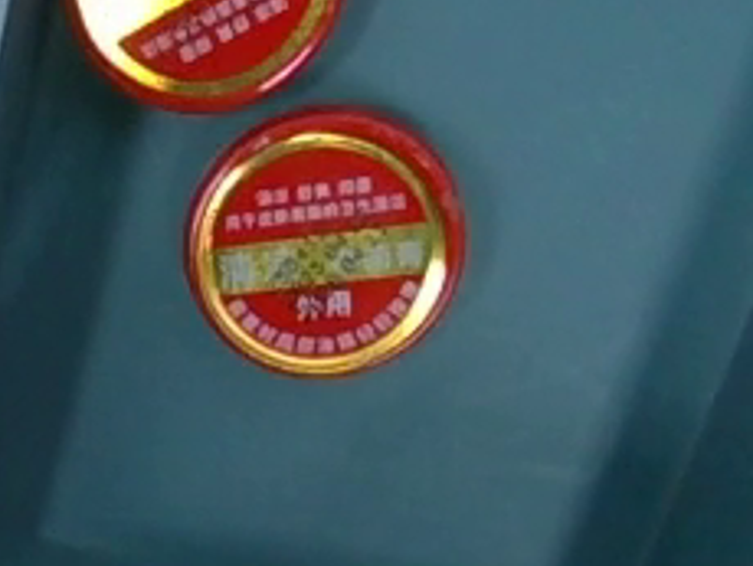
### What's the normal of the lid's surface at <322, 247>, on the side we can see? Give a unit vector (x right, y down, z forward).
(0.11, 0.19, -0.98)

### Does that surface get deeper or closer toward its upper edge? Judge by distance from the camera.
closer

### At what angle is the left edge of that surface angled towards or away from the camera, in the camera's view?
towards by 4 degrees

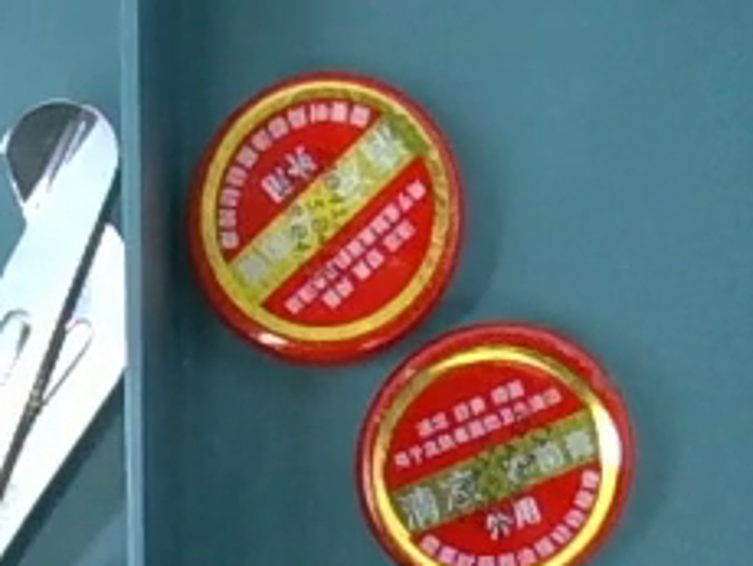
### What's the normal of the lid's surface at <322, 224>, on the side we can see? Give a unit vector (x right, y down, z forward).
(-0.05, -0.13, -0.99)

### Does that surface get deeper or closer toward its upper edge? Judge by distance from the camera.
deeper

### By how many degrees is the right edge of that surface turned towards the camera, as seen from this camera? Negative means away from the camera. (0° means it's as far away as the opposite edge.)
5

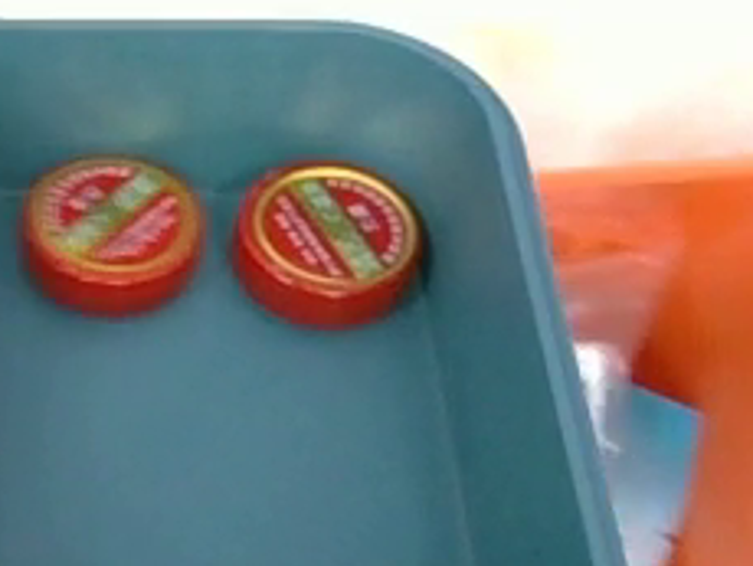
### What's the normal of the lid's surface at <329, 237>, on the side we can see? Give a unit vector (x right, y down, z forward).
(0.23, -0.66, -0.72)

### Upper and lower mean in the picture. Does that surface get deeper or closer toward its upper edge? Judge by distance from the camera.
deeper

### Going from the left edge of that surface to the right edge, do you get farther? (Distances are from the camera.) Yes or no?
yes

